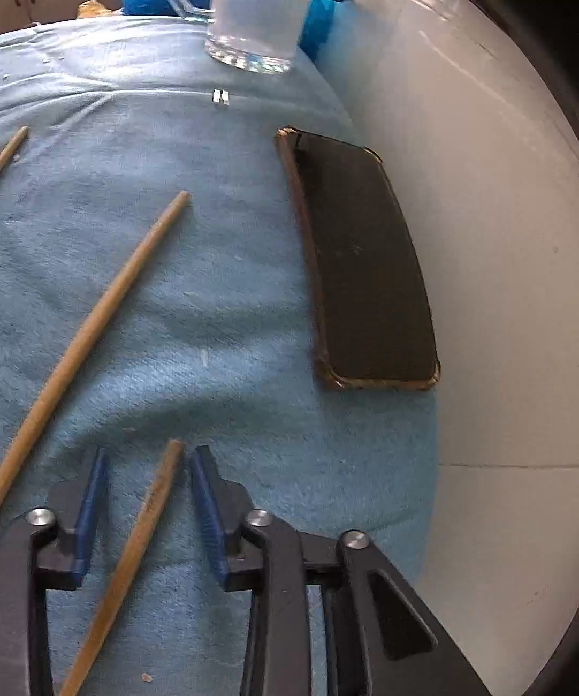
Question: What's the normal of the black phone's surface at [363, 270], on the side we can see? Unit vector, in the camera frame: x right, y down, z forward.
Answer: x=0.34, y=-0.23, z=-0.91

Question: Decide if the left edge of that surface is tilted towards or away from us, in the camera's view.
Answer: towards

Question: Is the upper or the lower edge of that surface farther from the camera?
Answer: the upper edge

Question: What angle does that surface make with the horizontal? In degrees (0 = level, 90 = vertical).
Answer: 4°

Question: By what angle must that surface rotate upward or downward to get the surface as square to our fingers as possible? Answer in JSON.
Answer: {"turn": "down", "degrees": 24}

